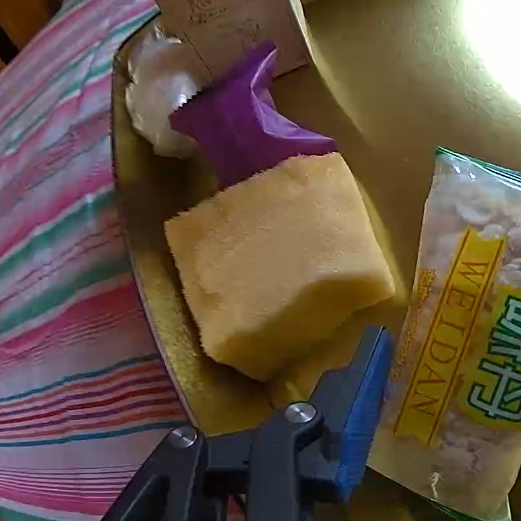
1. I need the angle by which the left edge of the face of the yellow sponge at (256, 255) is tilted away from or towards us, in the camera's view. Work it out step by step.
Normal (right, down, forward): [-0.38, -0.42, -0.82]
Result: away by 26°
